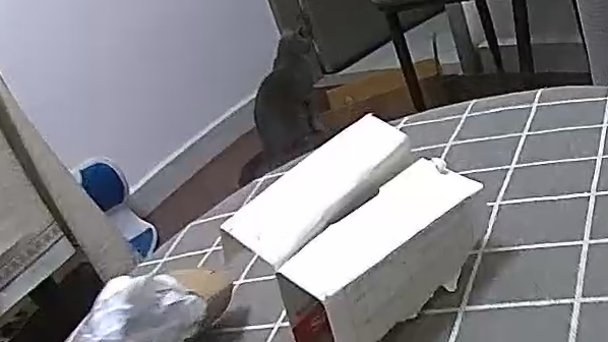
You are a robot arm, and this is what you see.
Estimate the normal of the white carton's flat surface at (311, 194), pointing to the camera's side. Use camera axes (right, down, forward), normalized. (-0.04, -0.71, -0.70)
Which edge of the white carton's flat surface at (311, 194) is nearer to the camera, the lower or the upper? lower
